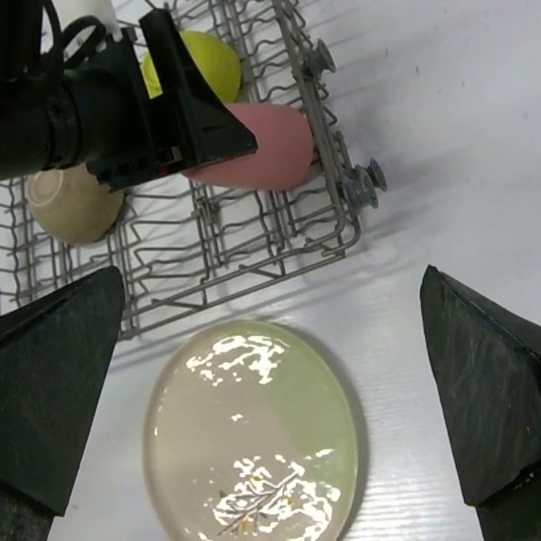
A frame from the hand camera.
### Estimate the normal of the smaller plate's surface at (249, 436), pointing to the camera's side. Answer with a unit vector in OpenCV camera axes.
x=-0.46, y=-0.14, z=-0.87

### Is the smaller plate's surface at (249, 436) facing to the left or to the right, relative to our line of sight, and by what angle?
left by 30 deg

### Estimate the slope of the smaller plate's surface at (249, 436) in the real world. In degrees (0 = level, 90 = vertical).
1 deg

